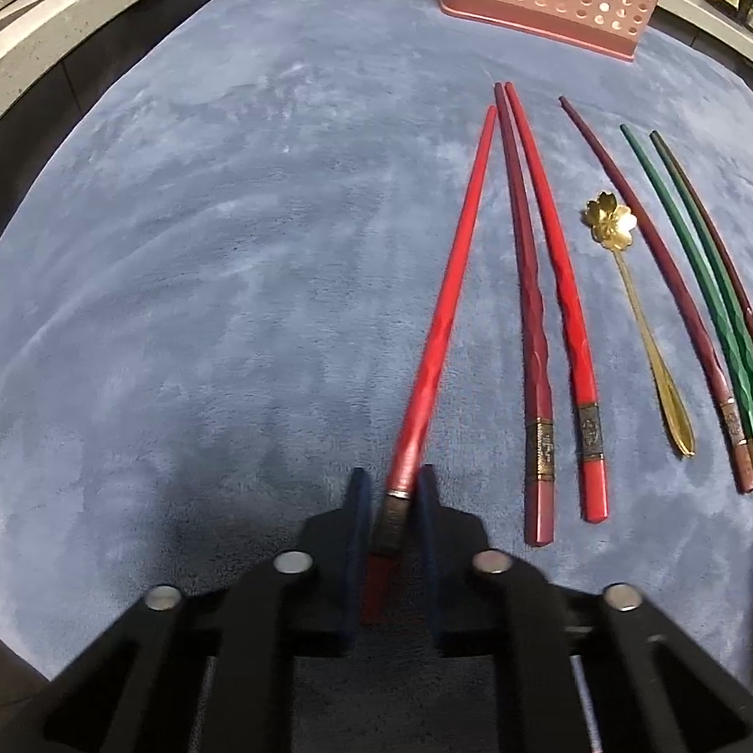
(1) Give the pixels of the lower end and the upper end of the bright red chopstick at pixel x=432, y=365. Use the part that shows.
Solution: x=361, y=621 and x=492, y=106
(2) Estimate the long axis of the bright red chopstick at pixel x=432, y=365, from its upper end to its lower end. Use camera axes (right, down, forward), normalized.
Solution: [-0.27, 0.89, -0.36]
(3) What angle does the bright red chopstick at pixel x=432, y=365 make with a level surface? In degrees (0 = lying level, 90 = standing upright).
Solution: 0°
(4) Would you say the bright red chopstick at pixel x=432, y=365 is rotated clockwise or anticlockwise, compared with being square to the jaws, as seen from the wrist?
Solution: clockwise
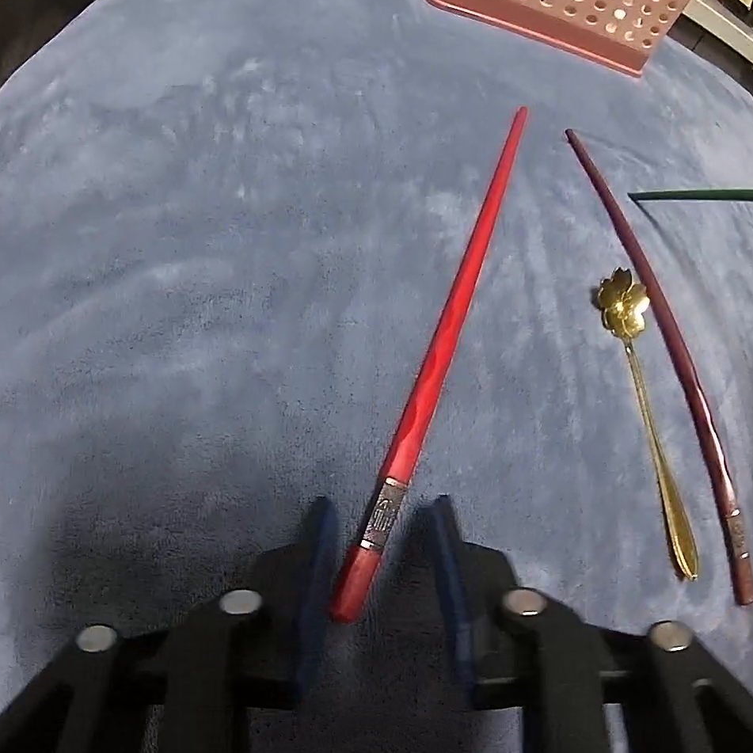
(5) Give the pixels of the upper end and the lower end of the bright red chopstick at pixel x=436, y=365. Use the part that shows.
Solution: x=523, y=106 and x=339, y=622
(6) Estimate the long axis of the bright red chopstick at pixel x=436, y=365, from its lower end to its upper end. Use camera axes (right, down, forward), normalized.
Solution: [0.35, -0.83, 0.44]
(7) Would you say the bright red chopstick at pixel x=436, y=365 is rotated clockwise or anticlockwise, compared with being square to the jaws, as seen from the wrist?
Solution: clockwise
